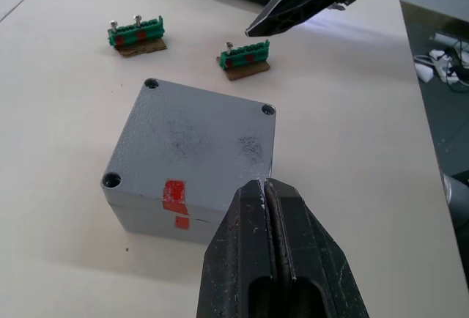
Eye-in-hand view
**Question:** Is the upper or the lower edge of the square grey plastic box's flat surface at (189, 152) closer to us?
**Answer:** lower

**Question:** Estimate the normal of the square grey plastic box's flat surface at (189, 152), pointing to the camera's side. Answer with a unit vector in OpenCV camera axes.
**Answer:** (0.18, -0.53, -0.83)

